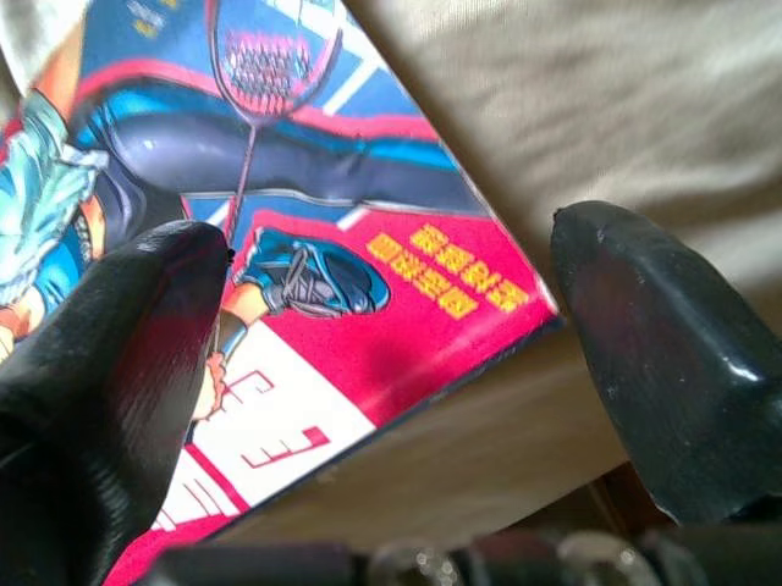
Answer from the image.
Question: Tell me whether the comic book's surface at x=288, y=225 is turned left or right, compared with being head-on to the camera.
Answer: left

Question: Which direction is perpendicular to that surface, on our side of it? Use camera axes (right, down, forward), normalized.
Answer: (-0.35, 0.00, -0.94)

